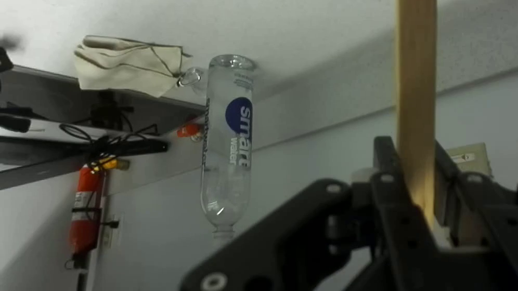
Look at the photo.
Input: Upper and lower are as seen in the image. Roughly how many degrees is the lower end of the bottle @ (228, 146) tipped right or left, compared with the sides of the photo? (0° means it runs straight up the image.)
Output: Left by 2 deg
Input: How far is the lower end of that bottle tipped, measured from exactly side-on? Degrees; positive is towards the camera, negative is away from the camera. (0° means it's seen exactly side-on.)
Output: 12
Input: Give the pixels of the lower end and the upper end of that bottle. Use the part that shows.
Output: (224, 243) and (232, 54)
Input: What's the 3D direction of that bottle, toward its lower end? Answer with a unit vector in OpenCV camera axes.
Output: (-0.01, 0.98, -0.20)
